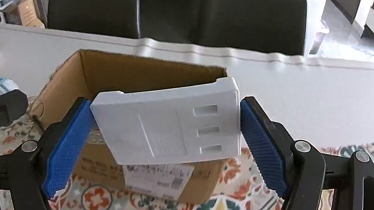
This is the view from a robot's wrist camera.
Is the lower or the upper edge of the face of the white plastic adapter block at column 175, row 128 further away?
lower
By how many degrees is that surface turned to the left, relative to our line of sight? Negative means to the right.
3
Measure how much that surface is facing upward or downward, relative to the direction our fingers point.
down by 4°
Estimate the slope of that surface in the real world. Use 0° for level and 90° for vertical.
76°
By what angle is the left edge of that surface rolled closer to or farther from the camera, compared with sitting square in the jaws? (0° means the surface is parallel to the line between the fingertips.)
farther by 5°
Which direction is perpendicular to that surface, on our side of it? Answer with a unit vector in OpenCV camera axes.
x=0.00, y=0.58, z=-0.82
